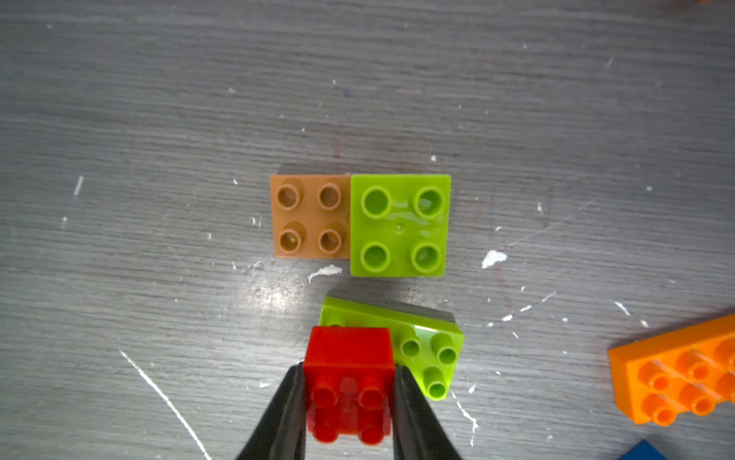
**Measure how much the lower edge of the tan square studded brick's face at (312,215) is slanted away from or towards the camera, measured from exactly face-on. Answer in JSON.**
{"direction": "away", "degrees": 6}

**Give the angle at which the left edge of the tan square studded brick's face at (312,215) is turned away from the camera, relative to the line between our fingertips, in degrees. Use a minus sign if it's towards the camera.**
1

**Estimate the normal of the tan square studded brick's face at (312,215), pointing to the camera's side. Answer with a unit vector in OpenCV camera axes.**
[0.01, 0.15, -0.99]

